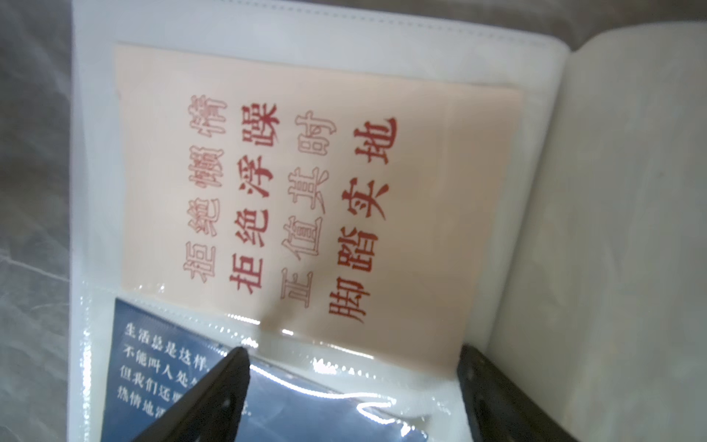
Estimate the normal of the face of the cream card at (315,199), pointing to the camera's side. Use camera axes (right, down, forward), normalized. x=-0.13, y=0.15, z=-0.98
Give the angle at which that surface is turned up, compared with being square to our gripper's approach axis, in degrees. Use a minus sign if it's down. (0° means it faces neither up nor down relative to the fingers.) 18
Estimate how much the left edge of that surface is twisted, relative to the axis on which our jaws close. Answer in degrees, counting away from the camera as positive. 8
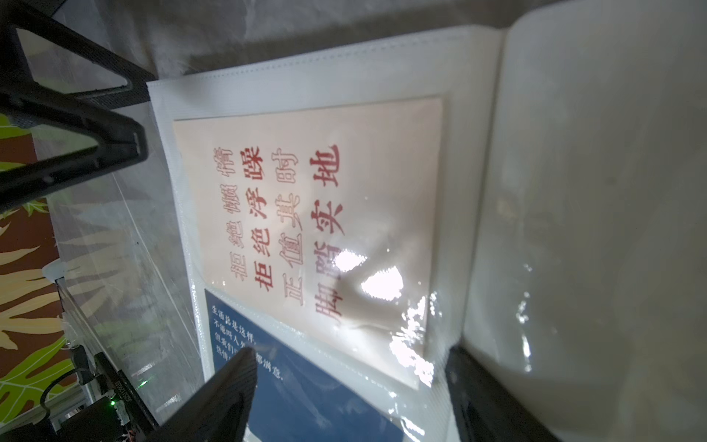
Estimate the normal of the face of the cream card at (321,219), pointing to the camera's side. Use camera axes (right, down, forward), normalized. x=-0.49, y=0.29, z=-0.82
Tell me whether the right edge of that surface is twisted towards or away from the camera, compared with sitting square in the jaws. towards the camera
